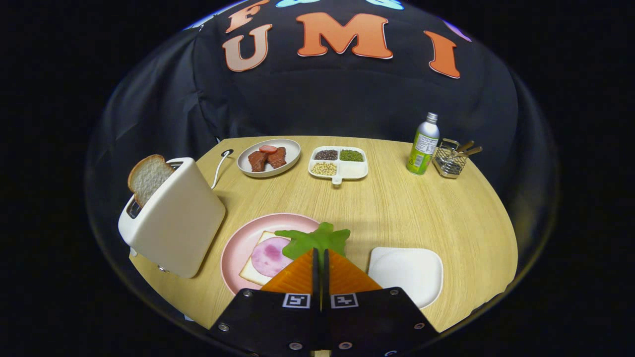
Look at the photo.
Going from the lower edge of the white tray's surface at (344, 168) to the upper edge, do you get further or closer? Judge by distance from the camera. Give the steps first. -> Normal (right, down, forward): x=-0.05, y=-0.77, z=-0.63
Result: further
